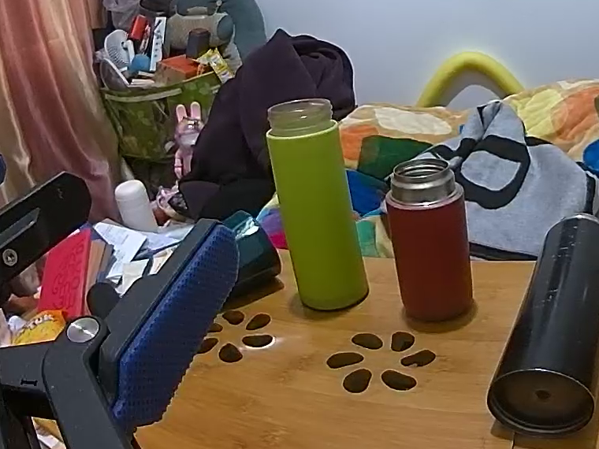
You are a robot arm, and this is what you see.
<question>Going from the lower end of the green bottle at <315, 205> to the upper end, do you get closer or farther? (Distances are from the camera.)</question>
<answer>Closer.</answer>
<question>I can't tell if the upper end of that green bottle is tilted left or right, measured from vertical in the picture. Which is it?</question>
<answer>Left.</answer>
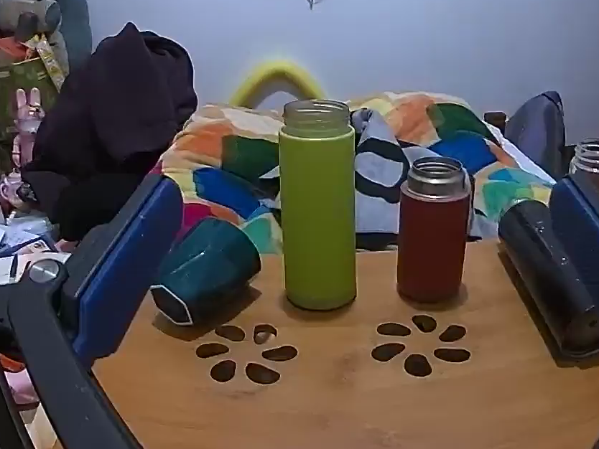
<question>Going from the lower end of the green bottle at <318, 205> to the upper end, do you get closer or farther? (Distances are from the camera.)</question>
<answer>Closer.</answer>
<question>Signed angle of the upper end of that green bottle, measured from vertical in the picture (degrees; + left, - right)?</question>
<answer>1</answer>
